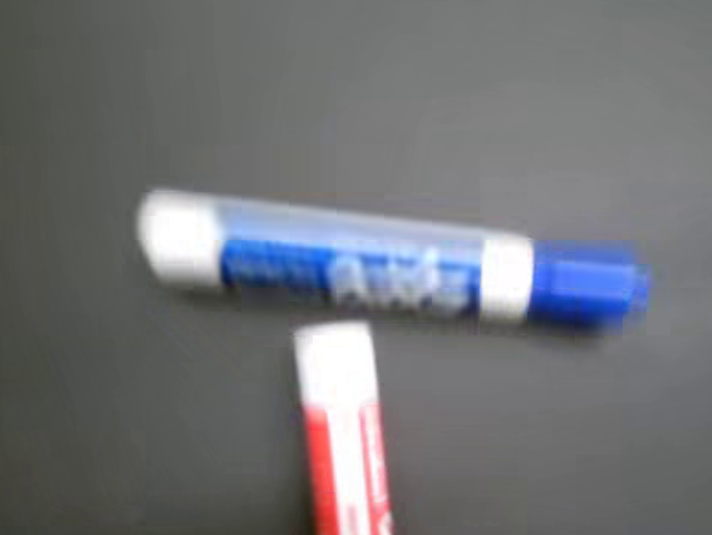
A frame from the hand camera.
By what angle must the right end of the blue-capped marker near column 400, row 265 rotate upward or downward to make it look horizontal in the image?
Turn it 7 deg up.
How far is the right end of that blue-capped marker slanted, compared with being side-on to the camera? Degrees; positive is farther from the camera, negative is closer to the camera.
-9
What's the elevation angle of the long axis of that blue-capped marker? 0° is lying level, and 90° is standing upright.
0 deg.
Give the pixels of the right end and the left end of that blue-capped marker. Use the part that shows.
column 647, row 294 and column 137, row 232
